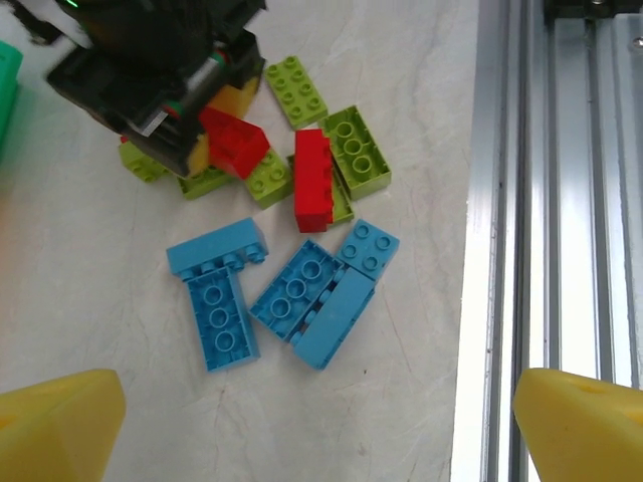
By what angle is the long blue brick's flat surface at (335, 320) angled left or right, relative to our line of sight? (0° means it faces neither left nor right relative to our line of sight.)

4° left.

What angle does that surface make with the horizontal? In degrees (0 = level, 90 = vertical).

1°.

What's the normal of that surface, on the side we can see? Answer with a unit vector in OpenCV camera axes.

[-0.10, -0.30, -0.95]

